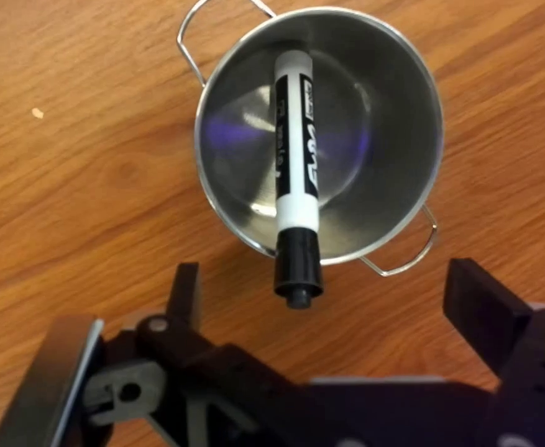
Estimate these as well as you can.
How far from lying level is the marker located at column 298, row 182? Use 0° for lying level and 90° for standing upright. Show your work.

Ends: upper column 296, row 49; lower column 299, row 308
Axis, lower to upper (right, down, forward): x=0.02, y=-0.86, z=0.50
Up: x=0.16, y=0.23, z=-0.96
Result: 43°.

